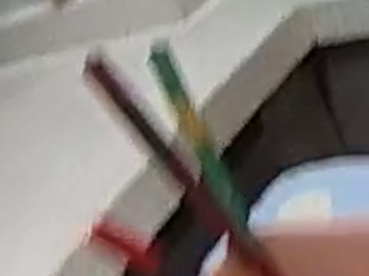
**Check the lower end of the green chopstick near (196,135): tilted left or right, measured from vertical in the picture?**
Right

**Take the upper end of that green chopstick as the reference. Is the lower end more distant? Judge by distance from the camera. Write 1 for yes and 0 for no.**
0

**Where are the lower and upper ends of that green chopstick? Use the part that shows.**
(241,224) and (153,44)

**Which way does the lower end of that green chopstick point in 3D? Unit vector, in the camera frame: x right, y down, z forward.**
x=0.45, y=0.87, z=-0.20

